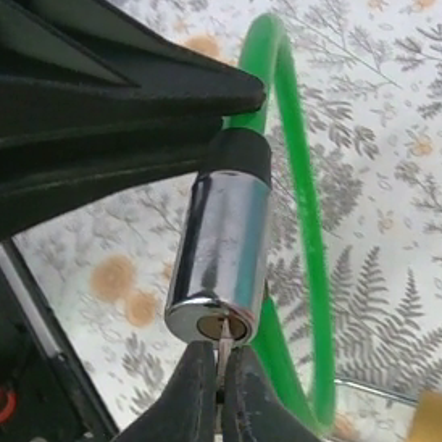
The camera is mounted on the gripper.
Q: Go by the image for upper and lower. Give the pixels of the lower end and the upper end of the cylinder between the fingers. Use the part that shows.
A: (x=209, y=345) and (x=240, y=129)
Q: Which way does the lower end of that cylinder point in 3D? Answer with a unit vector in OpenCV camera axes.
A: [-0.11, 0.78, -0.62]
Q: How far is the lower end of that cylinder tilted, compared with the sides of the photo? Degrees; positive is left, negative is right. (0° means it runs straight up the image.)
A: 8
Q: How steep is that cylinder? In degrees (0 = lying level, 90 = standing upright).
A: 10°
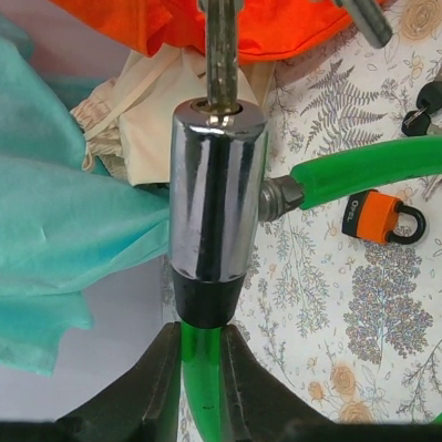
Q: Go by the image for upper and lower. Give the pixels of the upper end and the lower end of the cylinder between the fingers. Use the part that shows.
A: (x=223, y=100) and (x=204, y=326)
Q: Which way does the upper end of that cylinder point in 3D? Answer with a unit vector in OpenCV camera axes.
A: [0.08, -0.87, -0.48]
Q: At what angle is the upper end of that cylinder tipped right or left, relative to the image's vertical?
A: 5° right
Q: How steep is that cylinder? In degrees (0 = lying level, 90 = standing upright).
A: 17°
